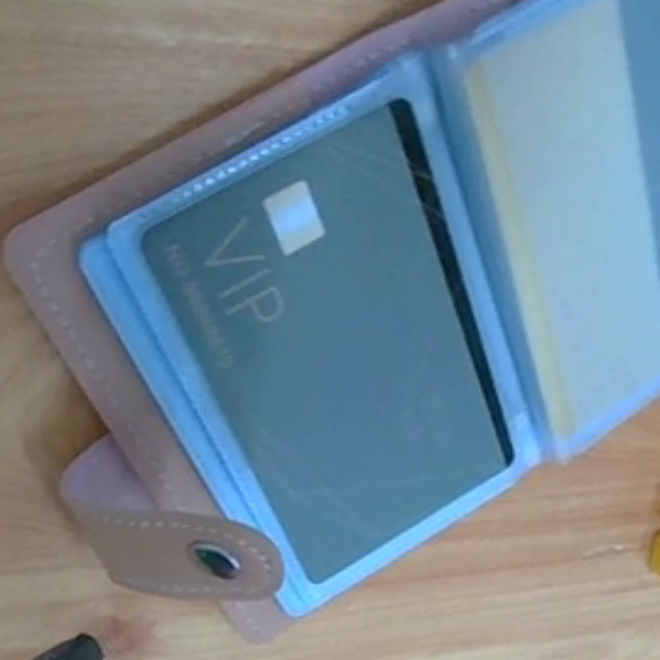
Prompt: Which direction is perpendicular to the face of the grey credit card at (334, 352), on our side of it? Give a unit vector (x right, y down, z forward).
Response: (0.41, 0.33, -0.85)

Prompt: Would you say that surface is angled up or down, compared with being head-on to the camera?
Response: Down

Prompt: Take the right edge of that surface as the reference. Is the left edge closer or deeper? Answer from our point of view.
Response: Closer

